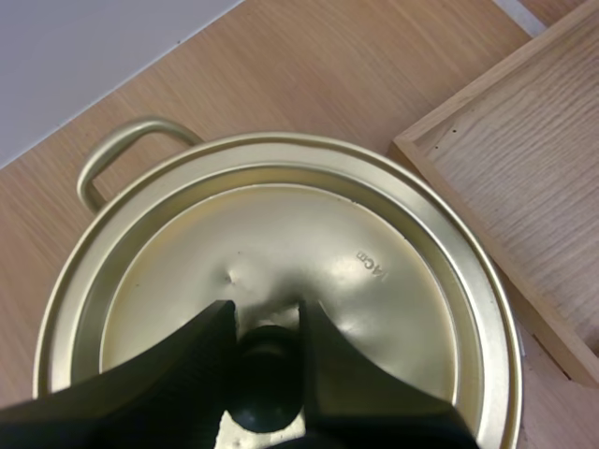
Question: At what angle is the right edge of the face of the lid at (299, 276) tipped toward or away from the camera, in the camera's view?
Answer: Toward by 3 deg

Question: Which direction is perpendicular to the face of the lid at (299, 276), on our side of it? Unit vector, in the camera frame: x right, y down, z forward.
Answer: [-0.06, -0.10, -0.99]

